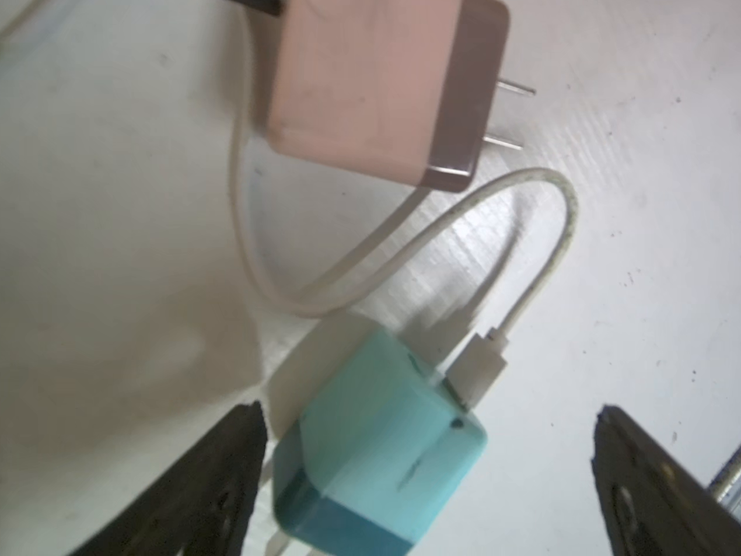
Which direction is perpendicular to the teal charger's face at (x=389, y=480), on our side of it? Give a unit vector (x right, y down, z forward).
[0.23, 0.32, -0.92]
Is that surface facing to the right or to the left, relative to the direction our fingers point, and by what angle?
Right by 22 degrees.
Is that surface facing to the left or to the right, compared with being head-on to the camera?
Right.
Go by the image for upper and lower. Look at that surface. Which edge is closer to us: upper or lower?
Upper.
